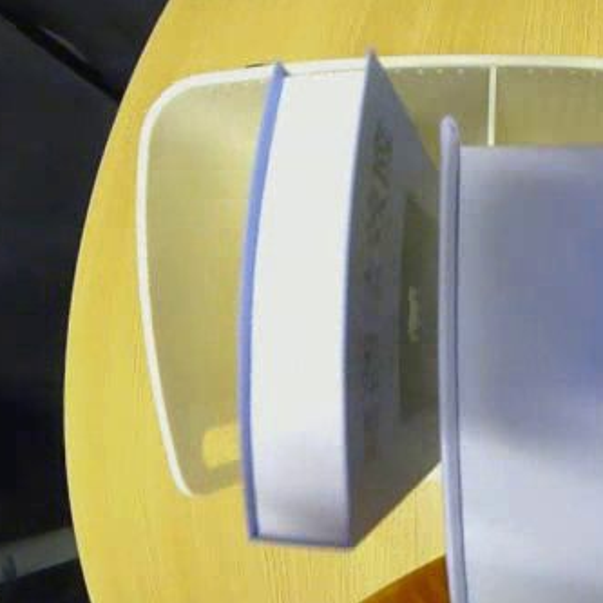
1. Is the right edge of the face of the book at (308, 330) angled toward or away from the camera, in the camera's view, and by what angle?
toward by 20 degrees
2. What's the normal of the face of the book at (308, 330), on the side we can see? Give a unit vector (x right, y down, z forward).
[-0.34, -0.14, -0.93]
